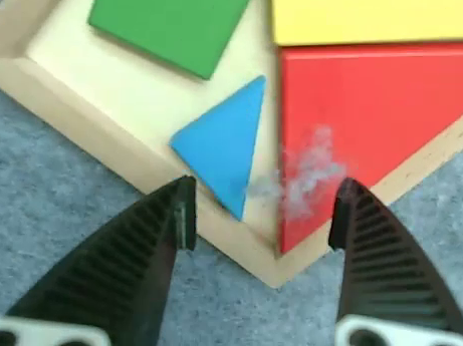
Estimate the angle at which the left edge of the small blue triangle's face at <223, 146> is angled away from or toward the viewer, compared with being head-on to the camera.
2° away from the viewer

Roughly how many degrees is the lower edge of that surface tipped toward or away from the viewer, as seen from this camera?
28° away from the viewer

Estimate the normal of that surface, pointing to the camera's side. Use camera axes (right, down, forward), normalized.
x=-0.01, y=0.52, z=-0.86

